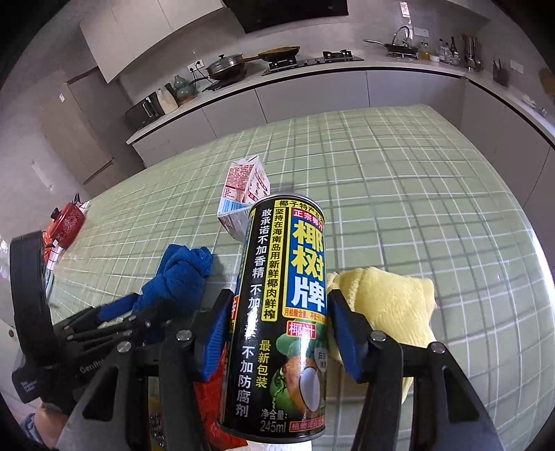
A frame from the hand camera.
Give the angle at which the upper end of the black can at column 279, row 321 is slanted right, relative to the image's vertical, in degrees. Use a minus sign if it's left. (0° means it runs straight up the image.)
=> 7
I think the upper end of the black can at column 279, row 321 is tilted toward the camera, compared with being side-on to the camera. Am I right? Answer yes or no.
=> No
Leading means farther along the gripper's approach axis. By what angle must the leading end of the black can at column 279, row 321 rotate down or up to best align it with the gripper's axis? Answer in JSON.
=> {"turn": "down", "degrees": 43}
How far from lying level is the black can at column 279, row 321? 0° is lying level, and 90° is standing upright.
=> 2°
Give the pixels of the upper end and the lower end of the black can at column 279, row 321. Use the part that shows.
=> column 292, row 194 and column 263, row 443
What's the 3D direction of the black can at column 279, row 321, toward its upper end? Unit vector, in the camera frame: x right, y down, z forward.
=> [0.12, -0.81, 0.58]
